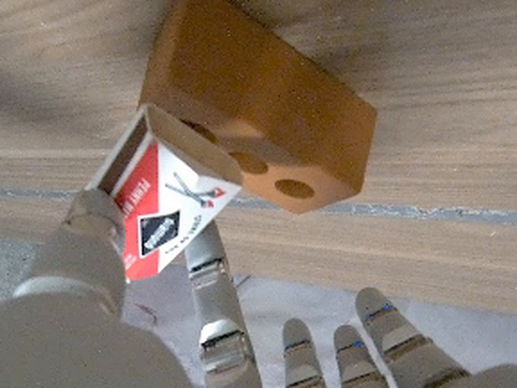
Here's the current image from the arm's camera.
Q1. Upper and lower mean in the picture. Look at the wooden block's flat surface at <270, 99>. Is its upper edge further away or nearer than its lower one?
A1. further away

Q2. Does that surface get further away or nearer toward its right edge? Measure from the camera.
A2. further away

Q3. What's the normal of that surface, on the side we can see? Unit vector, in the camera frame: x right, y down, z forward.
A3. [0.49, -0.17, -0.85]

